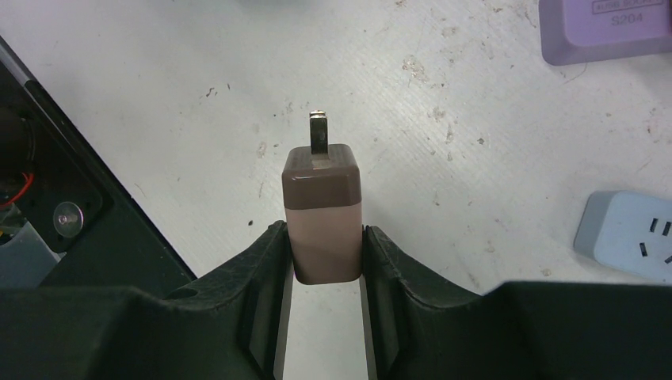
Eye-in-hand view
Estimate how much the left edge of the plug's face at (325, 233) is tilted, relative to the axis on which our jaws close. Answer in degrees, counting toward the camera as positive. 3
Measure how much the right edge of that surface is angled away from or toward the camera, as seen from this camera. 2 degrees away from the camera
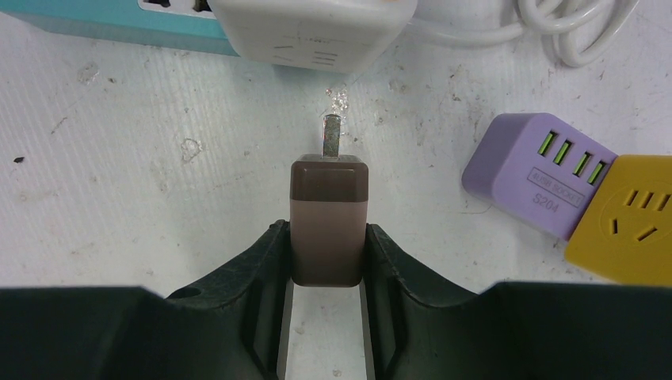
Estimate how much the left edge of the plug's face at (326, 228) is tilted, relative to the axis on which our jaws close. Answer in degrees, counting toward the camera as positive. 2
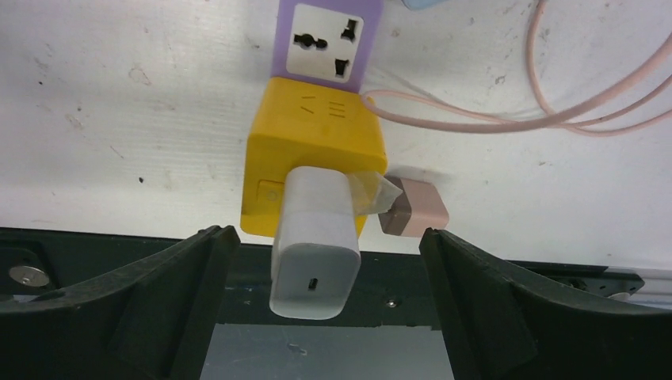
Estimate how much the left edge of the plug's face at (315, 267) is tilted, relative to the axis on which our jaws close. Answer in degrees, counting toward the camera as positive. 3
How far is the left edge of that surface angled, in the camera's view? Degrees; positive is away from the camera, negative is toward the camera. -2
